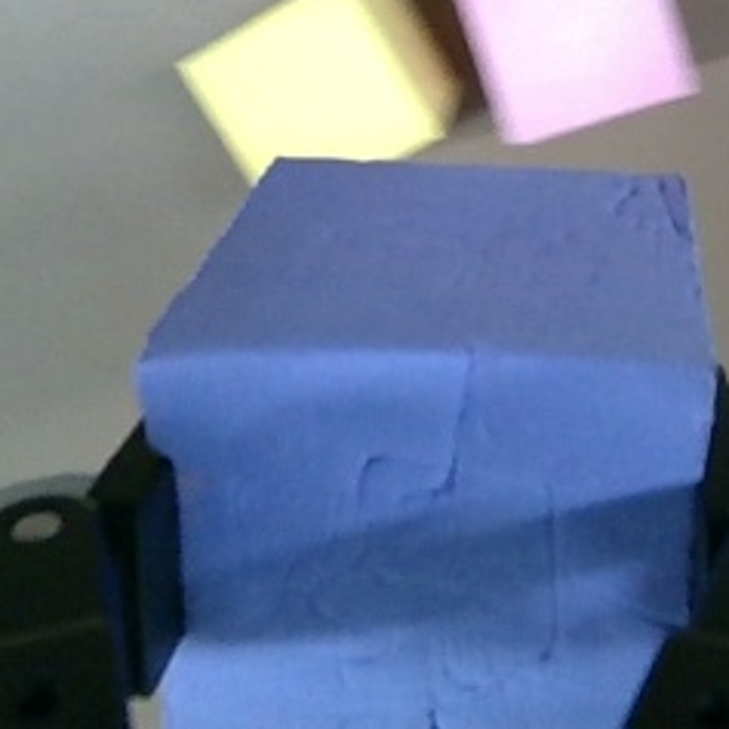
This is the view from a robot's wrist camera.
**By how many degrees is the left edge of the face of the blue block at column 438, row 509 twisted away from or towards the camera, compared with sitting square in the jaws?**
2° away

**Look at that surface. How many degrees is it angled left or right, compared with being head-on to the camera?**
6° left

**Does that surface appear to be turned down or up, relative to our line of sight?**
down

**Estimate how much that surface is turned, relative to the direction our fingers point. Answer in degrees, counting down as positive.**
8

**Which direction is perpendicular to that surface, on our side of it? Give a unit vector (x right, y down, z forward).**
[-0.15, 0.49, -0.86]

